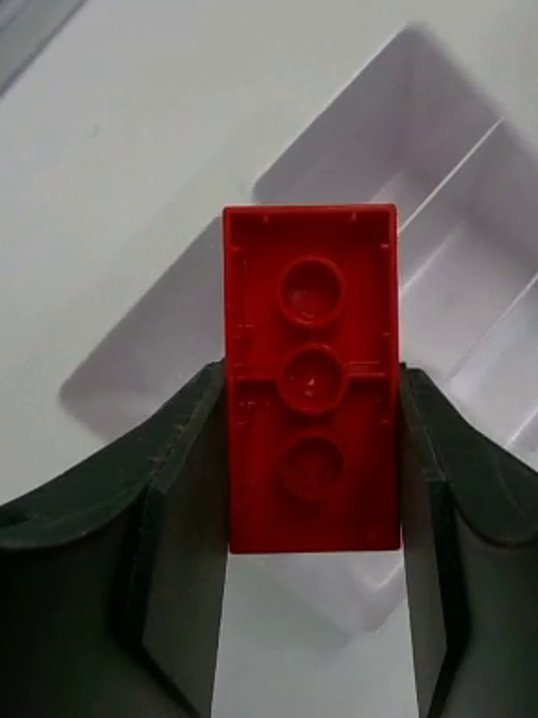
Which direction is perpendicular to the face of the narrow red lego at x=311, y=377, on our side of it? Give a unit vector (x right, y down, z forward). [-0.08, 0.05, -1.00]
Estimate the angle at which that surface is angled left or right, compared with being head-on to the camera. 1 deg left.
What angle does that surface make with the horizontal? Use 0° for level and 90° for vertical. 10 deg.
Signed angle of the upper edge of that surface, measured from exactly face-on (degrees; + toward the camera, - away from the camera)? 5
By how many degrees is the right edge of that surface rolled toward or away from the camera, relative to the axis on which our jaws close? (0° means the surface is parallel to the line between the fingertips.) 2 deg away from the camera.
